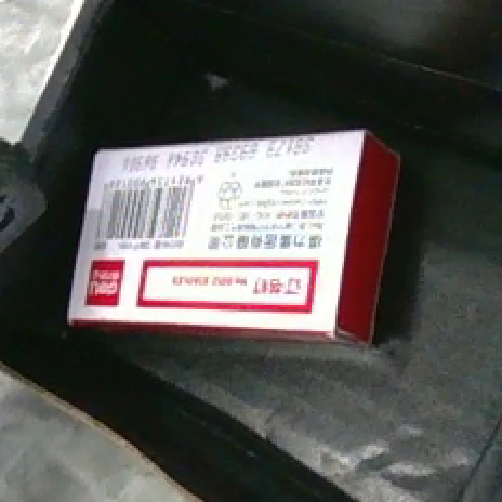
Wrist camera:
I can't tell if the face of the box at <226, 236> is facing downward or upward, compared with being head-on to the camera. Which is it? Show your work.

Normal (right, down, forward): (-0.57, -0.27, -0.78)
Result: Upward

